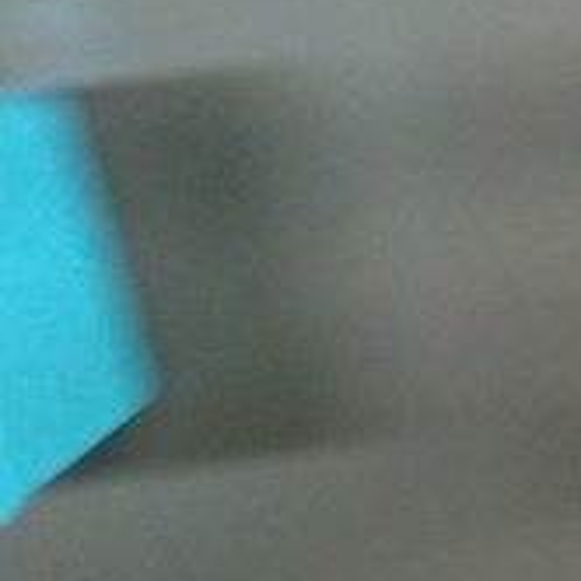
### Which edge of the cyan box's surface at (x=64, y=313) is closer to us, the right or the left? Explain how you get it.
Normal (right, down, forward): (0.91, -0.11, -0.41)
Result: left

